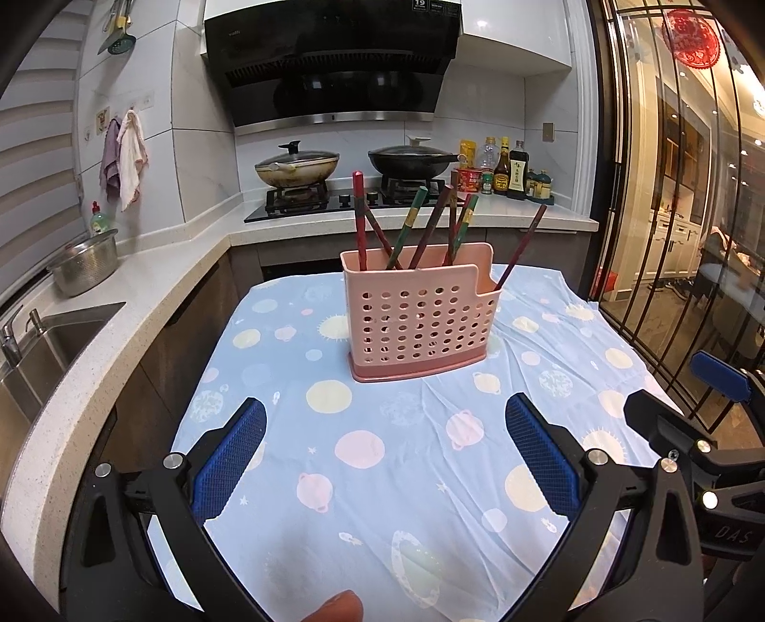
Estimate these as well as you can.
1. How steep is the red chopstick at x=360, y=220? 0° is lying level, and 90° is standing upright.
73 degrees
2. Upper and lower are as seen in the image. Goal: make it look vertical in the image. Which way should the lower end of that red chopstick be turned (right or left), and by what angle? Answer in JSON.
{"turn": "left", "degrees": 3}
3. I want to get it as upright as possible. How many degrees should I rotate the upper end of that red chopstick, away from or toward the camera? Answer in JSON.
{"turn": "away", "degrees": 17}
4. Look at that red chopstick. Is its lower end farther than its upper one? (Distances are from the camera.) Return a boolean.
True
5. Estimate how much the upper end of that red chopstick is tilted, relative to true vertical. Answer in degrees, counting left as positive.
1
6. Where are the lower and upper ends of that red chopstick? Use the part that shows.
x=362, y=271 and x=358, y=170
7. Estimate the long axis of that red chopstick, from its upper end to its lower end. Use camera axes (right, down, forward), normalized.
[0.00, 0.65, 0.76]
